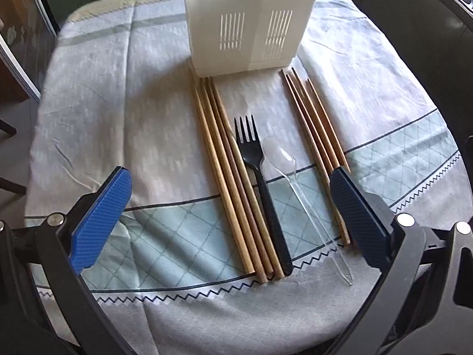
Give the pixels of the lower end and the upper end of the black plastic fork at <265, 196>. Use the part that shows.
<289, 275> and <240, 117>
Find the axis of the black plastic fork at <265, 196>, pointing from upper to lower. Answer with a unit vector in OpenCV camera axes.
x=0.25, y=0.93, z=-0.26
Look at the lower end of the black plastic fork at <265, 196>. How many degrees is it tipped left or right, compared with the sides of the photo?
right by 17°
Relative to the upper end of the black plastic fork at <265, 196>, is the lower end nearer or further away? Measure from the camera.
nearer
